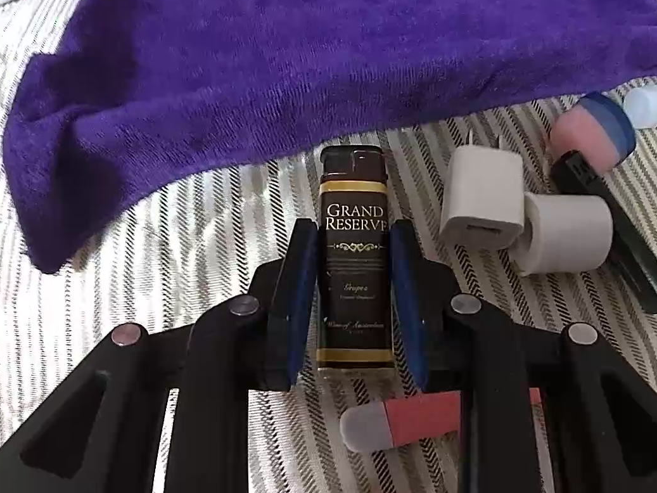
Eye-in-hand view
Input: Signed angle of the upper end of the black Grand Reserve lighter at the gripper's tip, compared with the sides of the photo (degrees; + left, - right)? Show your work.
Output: Ends: upper 348,144; lower 360,369
Result: 3
